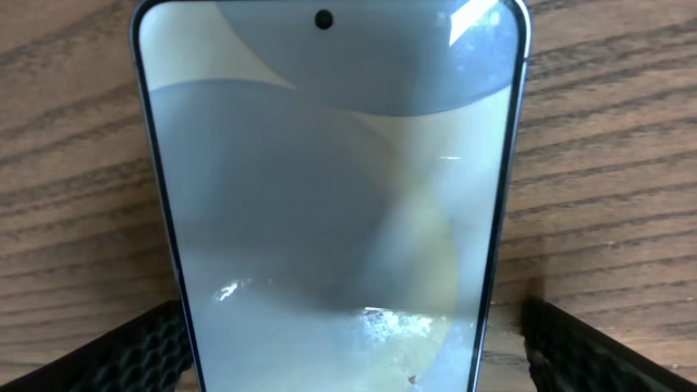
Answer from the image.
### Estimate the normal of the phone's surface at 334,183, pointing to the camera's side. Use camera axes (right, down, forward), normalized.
(-0.01, 0.33, -0.94)

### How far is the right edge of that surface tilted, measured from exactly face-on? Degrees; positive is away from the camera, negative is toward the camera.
-3

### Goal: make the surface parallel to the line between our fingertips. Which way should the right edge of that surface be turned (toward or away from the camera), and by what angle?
0°.

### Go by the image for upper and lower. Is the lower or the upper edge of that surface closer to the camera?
Upper.

